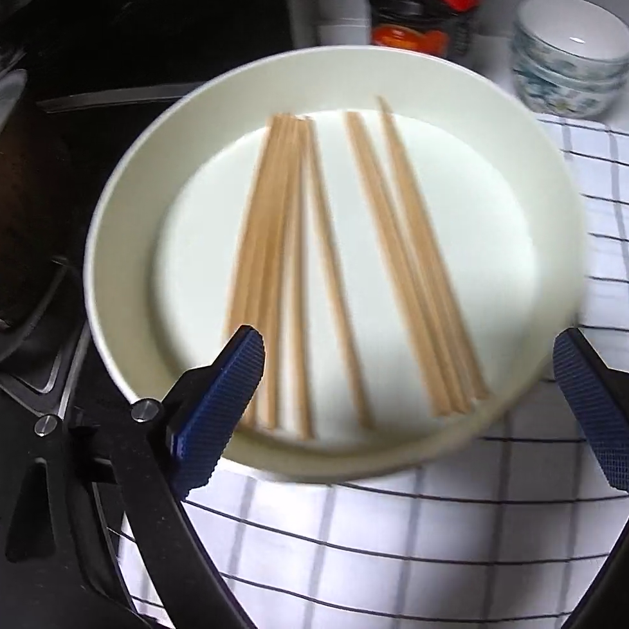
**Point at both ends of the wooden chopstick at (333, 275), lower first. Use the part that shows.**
(367, 429) and (308, 118)

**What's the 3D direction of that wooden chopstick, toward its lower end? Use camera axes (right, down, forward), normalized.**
x=0.15, y=0.91, z=-0.39

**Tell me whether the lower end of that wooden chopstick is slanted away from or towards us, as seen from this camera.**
Towards.

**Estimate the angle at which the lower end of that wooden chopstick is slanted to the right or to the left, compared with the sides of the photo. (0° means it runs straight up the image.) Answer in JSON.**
{"direction": "right", "degrees": 11}

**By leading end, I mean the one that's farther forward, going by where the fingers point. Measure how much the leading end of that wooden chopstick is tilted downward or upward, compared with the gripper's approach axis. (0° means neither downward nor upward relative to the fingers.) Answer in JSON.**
{"direction": "up", "degrees": 41}

